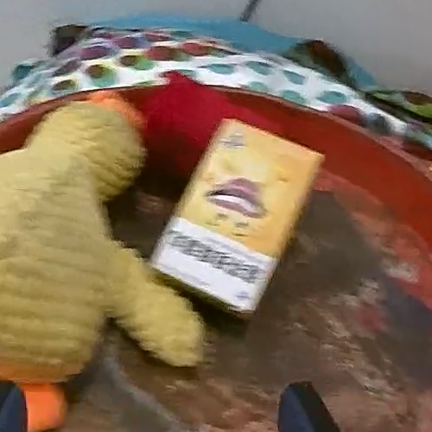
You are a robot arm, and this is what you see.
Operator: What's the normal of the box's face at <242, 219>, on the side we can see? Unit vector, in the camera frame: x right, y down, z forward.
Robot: (-0.06, -0.36, -0.93)
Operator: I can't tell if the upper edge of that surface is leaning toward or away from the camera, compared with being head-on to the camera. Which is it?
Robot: Away.
